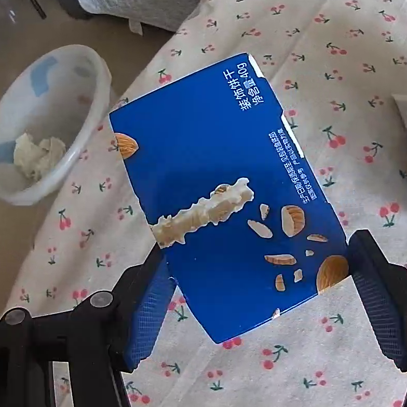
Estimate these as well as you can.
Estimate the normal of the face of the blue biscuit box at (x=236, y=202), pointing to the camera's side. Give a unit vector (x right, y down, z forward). [-0.13, -0.08, -0.99]
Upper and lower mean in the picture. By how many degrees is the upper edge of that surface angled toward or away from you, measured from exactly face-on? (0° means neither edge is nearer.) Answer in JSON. {"direction": "away", "degrees": 5}
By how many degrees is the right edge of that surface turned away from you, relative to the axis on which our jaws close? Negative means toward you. 4
